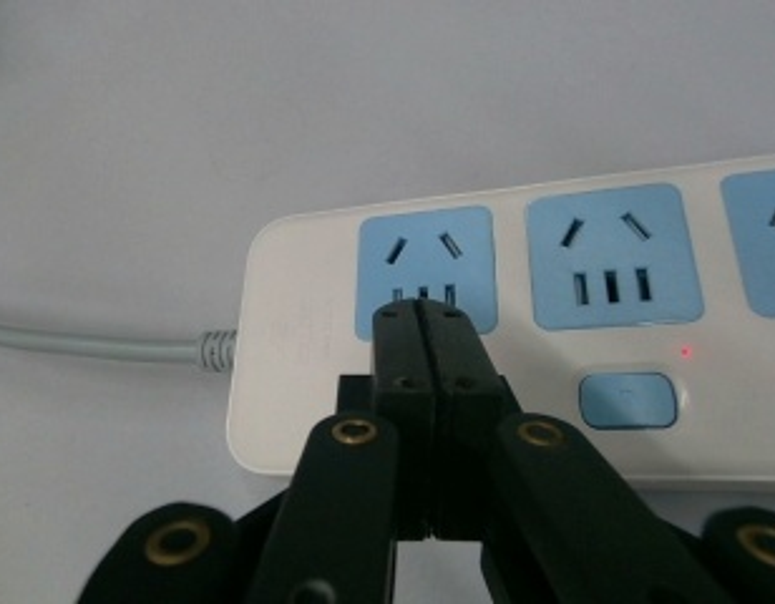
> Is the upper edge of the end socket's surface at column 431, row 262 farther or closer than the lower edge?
farther
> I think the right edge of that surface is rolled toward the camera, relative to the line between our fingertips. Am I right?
yes
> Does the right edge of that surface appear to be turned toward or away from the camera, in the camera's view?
toward
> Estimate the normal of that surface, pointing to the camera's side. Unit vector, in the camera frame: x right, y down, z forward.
(-0.26, -0.36, -0.90)
